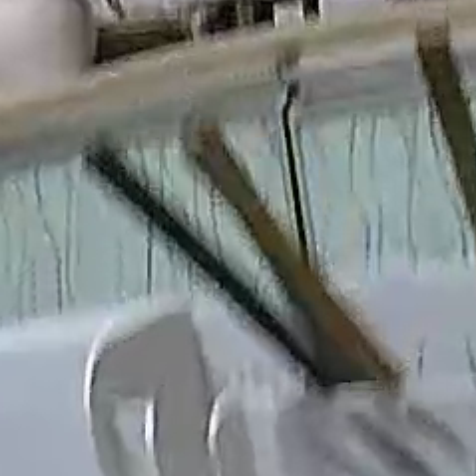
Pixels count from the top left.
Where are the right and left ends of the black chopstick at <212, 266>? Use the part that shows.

<336, 387> and <86, 148>

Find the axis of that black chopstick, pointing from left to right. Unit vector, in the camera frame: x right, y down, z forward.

(0.67, 0.69, 0.27)

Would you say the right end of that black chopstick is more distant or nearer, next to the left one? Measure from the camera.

More distant.

